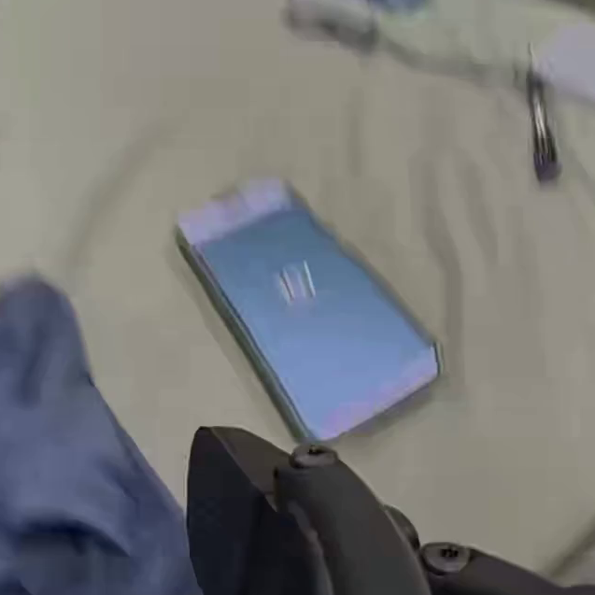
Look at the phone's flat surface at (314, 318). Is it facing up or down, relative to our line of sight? Up.
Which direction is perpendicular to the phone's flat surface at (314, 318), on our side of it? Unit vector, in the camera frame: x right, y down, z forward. x=0.05, y=-0.65, z=-0.76
